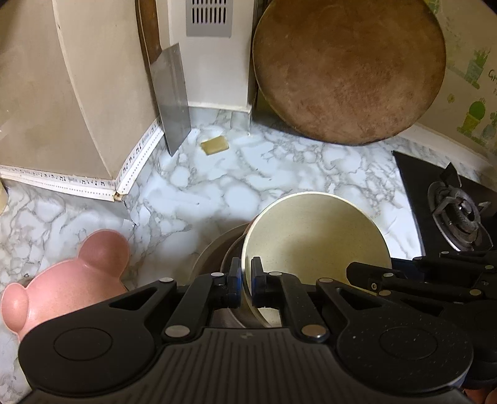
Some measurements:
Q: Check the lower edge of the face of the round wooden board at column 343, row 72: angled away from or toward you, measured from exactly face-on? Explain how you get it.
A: Normal (right, down, forward): x=-0.05, y=0.82, z=-0.56
Result: Away
